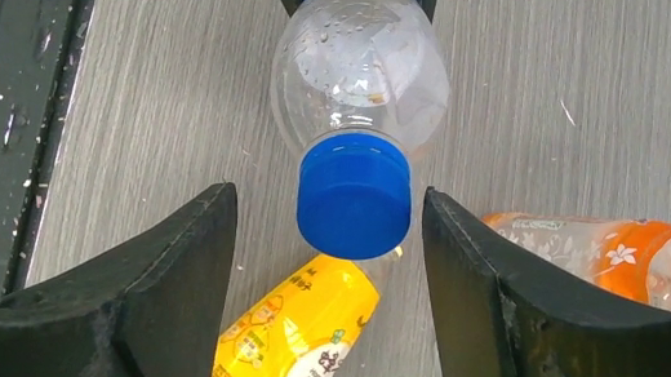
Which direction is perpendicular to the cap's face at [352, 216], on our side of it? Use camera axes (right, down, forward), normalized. x=0.02, y=0.57, z=-0.82
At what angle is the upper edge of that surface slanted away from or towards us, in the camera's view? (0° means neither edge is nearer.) Towards by 38°.
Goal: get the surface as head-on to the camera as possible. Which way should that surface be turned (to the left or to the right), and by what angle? Turn it left by 4°.
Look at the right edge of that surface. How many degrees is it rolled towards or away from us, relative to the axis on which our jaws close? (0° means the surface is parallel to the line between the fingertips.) Away by 2°.
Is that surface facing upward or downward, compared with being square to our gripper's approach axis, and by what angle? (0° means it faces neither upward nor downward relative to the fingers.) Up by 21°.
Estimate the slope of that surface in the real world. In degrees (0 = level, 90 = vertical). 38°.
